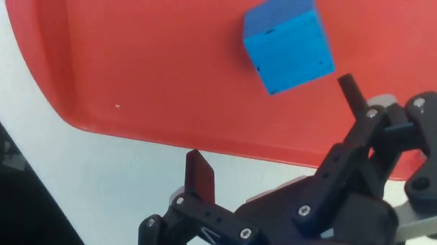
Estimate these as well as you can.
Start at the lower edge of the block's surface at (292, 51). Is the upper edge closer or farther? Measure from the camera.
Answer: Closer.
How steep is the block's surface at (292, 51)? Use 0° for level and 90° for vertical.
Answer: 1°.
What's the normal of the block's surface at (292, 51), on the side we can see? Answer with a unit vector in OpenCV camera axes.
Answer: [-0.09, 0.62, -0.78]
